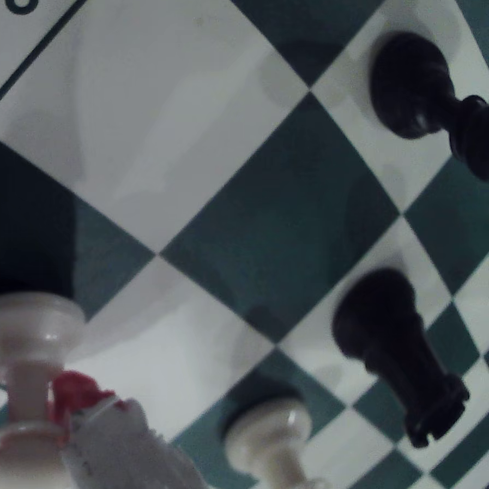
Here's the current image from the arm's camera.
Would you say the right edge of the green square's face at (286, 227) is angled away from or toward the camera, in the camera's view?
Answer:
away from the camera
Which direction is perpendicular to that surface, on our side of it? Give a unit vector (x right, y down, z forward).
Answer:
x=0.39, y=0.54, z=-0.75
